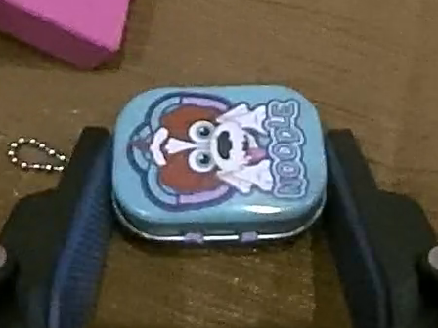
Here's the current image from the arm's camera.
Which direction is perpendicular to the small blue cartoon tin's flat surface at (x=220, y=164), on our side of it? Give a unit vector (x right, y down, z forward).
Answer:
x=0.00, y=-0.34, z=-0.94
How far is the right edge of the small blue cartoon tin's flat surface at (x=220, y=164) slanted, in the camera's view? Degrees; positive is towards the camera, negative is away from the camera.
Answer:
0
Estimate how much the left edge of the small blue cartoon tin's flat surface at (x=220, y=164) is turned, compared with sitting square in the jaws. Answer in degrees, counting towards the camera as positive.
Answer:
0
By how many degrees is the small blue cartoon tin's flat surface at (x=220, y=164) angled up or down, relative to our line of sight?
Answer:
Up by 20°
